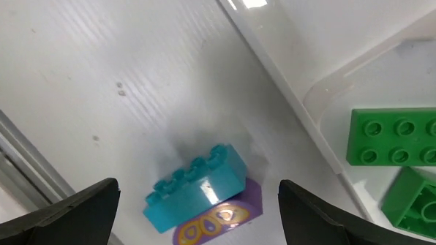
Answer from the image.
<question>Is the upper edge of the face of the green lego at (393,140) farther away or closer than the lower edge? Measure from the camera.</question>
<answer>closer</answer>
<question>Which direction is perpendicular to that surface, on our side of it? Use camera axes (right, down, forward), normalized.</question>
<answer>x=-0.13, y=0.15, z=-0.98</answer>
